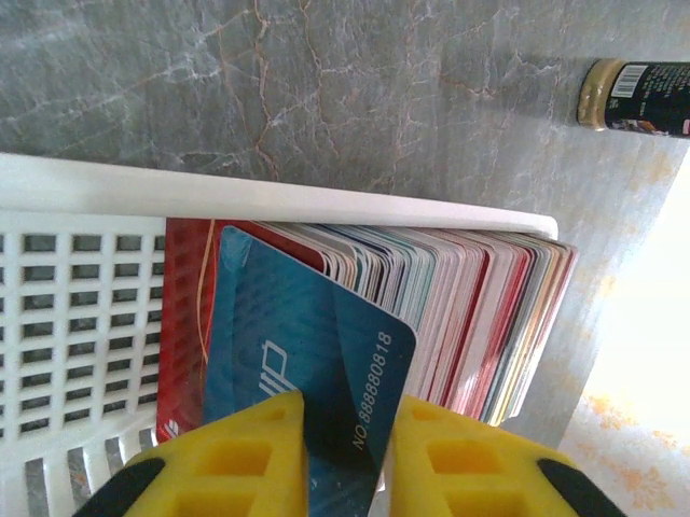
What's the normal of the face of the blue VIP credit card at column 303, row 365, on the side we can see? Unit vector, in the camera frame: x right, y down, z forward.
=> (-0.59, 0.15, -0.79)
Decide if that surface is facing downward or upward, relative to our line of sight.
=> down
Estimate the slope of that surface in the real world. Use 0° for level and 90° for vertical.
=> 76°
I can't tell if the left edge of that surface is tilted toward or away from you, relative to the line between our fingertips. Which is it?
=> away
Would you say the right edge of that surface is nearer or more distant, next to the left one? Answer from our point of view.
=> nearer
